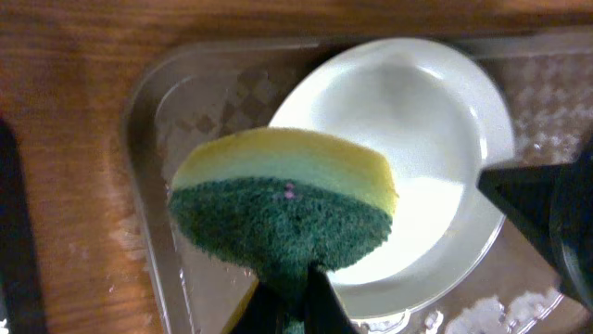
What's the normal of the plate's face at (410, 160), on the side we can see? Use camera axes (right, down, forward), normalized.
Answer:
(0.23, 0.25, -0.94)
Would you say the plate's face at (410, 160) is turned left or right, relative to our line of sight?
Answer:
right
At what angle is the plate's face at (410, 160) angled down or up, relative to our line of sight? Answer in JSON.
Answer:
{"direction": "down", "degrees": 16}
